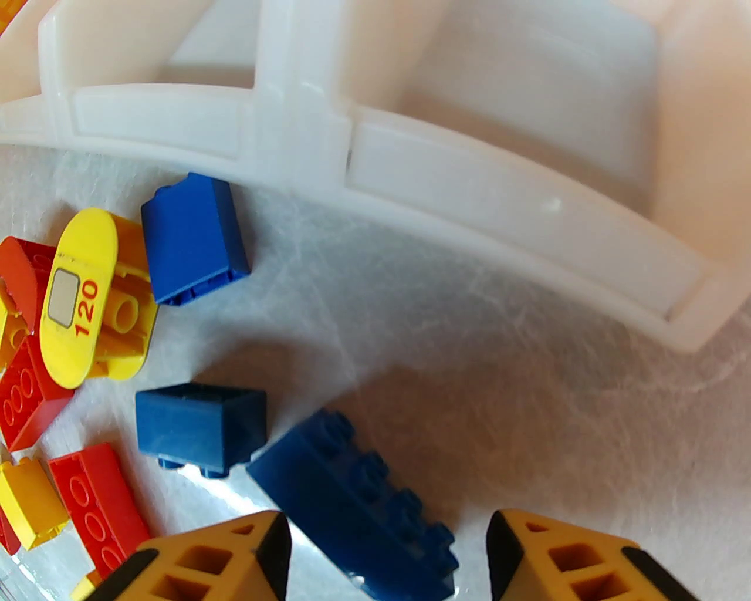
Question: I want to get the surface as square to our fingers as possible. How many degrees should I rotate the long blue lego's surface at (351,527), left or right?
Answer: Turn it right by 3 deg.

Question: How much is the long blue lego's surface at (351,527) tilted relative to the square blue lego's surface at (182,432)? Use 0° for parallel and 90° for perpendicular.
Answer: 2 deg.

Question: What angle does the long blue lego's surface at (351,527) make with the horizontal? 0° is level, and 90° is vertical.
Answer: 4 deg.

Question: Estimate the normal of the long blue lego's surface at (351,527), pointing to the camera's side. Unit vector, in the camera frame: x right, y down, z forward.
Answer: [-0.06, -0.13, -0.99]

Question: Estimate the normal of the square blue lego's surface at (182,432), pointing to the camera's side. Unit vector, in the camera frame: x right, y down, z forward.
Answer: [-0.09, -0.11, -0.99]

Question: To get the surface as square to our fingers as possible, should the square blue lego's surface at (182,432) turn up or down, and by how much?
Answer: Turn it down by 31 deg.

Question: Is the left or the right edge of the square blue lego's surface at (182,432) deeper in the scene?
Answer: The left edge.

